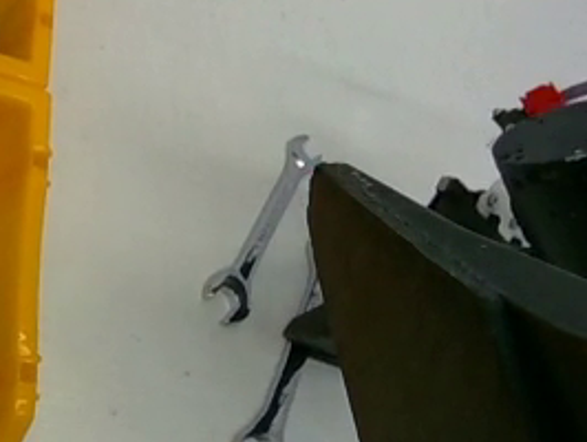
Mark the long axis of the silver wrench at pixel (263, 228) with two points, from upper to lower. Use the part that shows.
(312, 139) and (213, 318)
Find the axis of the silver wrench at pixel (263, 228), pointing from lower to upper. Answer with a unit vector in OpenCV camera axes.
x=0.36, y=-0.68, z=0.65
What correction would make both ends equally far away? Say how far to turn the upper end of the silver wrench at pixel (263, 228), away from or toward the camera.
Turn it 39 degrees toward the camera
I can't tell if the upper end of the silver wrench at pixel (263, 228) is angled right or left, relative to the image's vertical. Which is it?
Right
